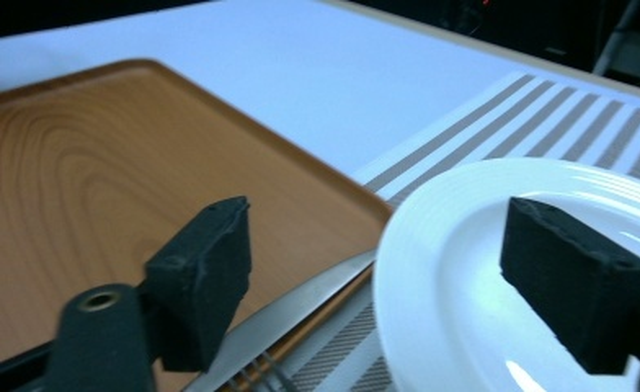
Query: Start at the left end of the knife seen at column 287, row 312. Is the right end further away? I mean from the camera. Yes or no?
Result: Yes
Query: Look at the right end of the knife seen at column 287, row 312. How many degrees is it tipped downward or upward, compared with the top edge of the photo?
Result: Up by 37 degrees
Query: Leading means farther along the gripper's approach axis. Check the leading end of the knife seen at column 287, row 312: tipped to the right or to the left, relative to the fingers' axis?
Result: Right
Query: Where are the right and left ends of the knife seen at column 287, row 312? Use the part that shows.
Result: column 373, row 248 and column 185, row 389
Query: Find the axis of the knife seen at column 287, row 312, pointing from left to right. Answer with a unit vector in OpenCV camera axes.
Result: x=0.77, y=-0.45, z=0.44
